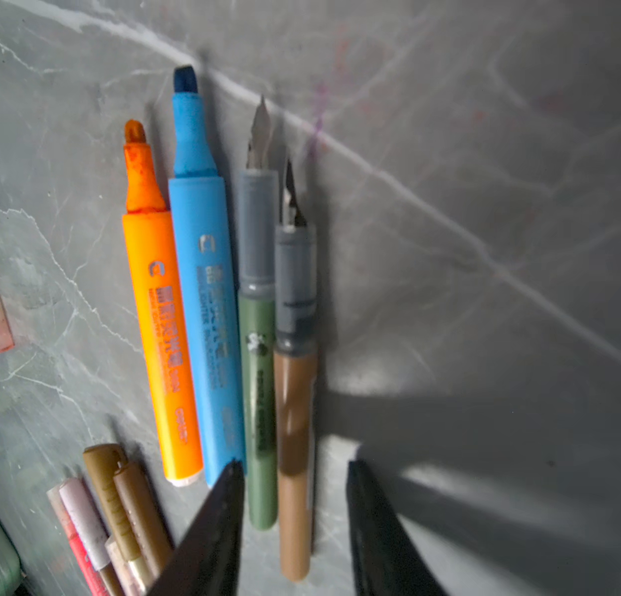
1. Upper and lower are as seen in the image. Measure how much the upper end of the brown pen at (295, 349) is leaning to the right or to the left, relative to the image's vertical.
0 degrees
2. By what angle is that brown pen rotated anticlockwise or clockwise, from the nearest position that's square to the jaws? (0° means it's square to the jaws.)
0 degrees
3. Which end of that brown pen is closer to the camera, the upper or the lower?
upper
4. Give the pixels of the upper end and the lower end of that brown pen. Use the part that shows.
(294, 159) and (298, 581)
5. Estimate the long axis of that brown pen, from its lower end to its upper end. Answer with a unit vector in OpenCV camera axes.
(0.01, -0.96, -0.30)
